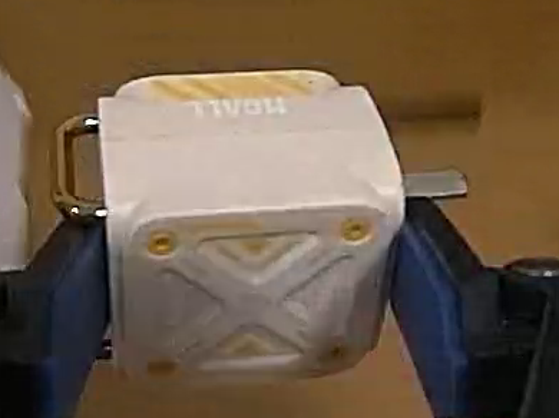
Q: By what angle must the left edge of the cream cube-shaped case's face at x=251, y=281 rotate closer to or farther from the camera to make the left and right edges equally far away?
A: turn it farther from the camera by 10 degrees
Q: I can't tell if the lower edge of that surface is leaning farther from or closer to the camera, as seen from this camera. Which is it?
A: farther
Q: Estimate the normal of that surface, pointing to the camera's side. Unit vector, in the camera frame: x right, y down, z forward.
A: [0.16, 0.56, -0.81]
